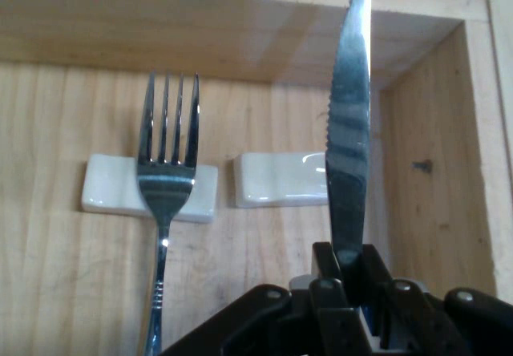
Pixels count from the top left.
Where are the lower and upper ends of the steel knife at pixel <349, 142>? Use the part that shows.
<345, 276> and <353, 0>
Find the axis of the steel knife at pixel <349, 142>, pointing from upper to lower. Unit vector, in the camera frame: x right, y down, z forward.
x=0.00, y=0.99, z=0.12
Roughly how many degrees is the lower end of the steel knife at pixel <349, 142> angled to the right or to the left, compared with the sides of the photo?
To the left by 2°.
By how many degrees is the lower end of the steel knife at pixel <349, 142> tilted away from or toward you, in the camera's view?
Away from me by 3°.
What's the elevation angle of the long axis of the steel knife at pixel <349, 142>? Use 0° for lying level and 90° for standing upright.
24°.
